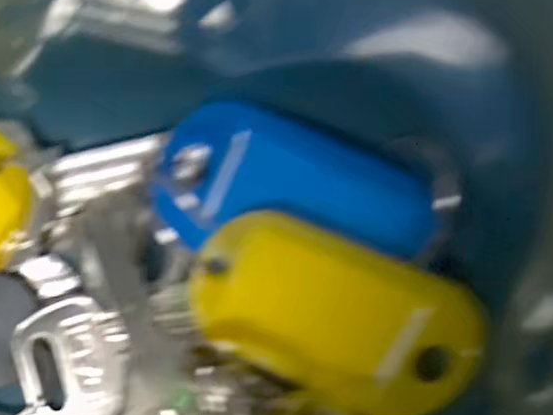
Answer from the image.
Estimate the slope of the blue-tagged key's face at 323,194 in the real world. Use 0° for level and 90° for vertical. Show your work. Normal (right, down, forward): x=0.02, y=0.06, z=-1.00
Up: x=-0.09, y=-0.11, z=-0.99
Result: 12 deg
